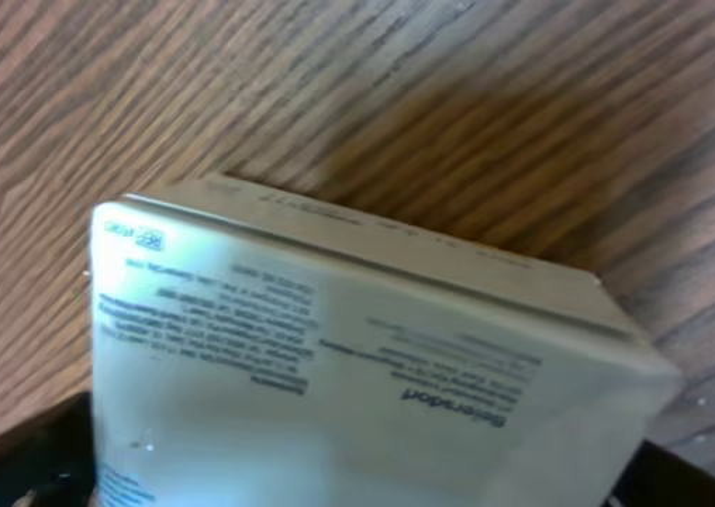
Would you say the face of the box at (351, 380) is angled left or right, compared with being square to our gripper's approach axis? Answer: left
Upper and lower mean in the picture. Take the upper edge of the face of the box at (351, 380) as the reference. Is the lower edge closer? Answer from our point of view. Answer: no
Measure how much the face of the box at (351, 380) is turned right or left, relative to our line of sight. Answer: left by 9 deg
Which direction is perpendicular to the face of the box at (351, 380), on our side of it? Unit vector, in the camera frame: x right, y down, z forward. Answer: (-0.11, 0.28, -0.95)
